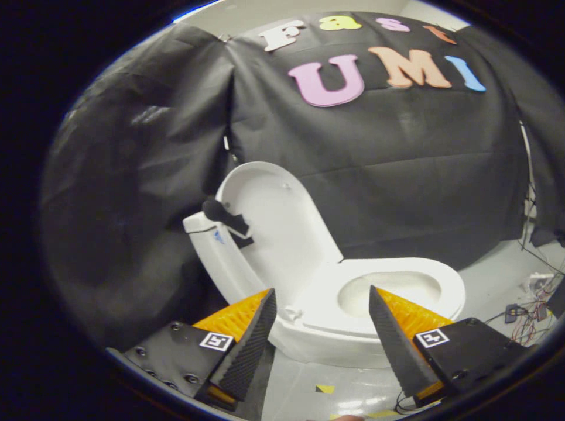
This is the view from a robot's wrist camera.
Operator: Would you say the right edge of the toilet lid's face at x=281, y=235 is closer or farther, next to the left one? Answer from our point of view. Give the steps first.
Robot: Normal (right, down, forward): [0.69, -0.19, -0.70]
Result: Farther
